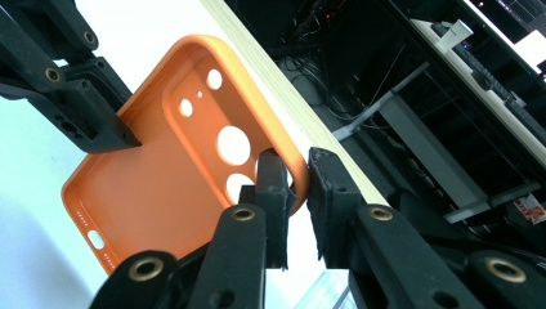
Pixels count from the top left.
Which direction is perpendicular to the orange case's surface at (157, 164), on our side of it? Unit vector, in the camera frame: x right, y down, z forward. (-0.33, 0.30, -0.89)
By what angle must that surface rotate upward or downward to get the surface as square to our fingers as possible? Turn it 1° upward.
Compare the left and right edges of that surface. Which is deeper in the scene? The left edge.
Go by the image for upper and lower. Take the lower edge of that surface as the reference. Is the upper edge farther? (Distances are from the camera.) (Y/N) N
